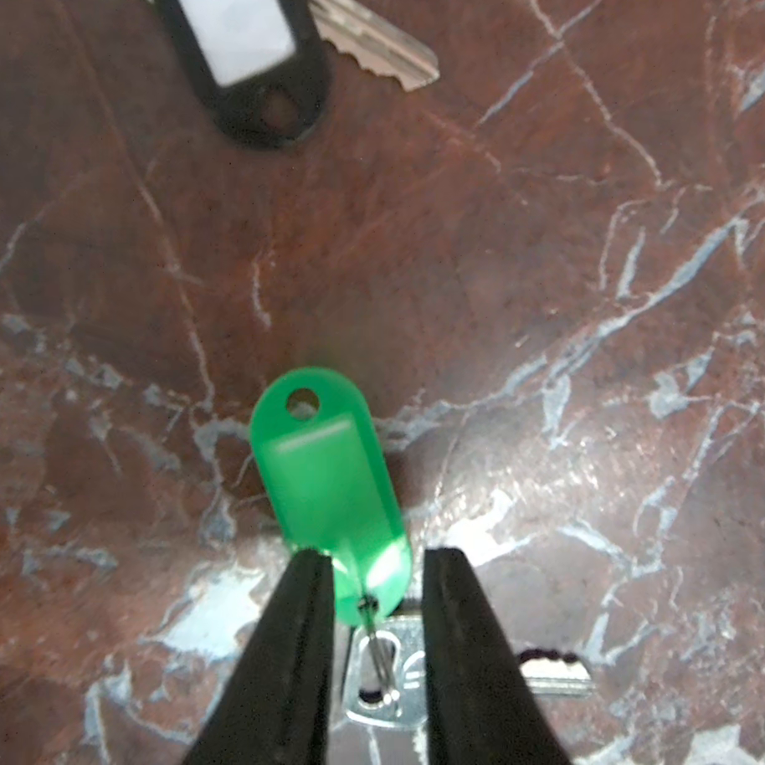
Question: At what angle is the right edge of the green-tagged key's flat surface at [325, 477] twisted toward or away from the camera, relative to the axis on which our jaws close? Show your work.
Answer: Normal (right, down, forward): [0.10, 0.30, -0.95]
Line between the fingertips: [1.00, -0.01, 0.01]
Result: Away from the camera by 5°

